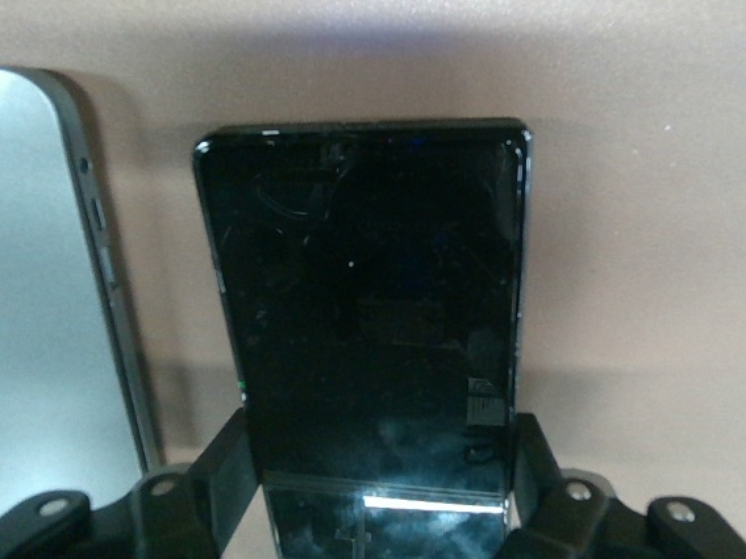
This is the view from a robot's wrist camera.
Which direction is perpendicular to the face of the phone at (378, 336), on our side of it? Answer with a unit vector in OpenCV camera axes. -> [-0.14, 0.44, -0.89]
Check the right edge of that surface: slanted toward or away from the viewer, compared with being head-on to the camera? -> toward
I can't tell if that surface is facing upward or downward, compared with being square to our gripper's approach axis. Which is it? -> down
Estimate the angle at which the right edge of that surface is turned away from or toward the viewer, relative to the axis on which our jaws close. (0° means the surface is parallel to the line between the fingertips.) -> toward by 3 degrees
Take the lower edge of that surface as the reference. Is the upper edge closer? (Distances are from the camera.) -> yes
